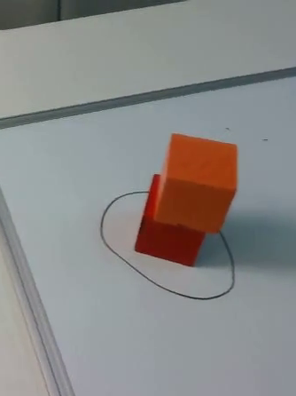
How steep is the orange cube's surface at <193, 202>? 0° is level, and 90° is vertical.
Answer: 89 degrees
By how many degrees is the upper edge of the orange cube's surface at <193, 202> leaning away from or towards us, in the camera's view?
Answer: towards us by 45 degrees
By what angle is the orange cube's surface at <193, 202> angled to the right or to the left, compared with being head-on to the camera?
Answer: to the left by 7 degrees
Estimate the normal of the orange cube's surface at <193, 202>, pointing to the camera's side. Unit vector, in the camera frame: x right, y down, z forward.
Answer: [-0.13, 0.70, -0.70]
